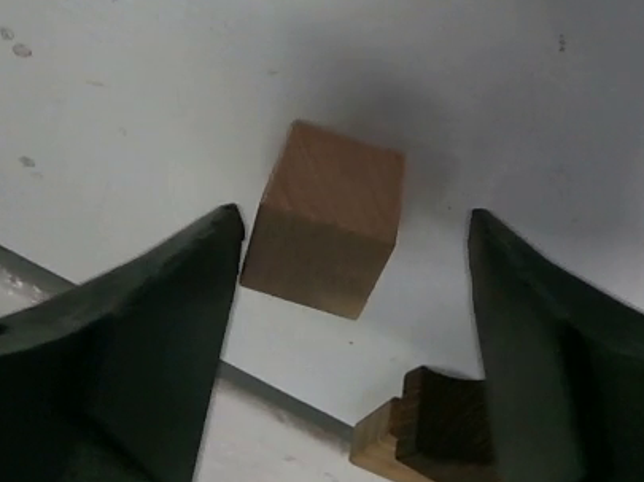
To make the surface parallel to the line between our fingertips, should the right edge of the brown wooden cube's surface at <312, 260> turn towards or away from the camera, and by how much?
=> turn it 5 degrees away from the camera
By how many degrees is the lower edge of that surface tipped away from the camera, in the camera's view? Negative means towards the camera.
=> 48
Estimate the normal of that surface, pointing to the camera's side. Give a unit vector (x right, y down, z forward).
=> (-0.17, 0.71, -0.69)
